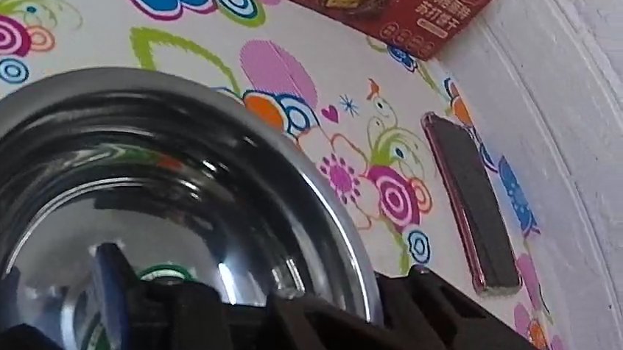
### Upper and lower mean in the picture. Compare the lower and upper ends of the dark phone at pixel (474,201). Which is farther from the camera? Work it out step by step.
Ends: upper (437,107); lower (502,297)
Axis, lower to upper (right, down, forward): x=-0.24, y=-0.86, z=0.44
Result: Upper.

